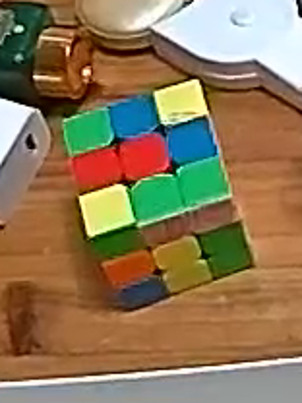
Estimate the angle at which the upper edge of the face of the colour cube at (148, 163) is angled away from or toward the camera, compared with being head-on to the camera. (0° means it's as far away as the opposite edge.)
away by 34 degrees
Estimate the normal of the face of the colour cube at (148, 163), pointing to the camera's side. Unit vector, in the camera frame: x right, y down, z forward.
[-0.19, -0.52, -0.83]
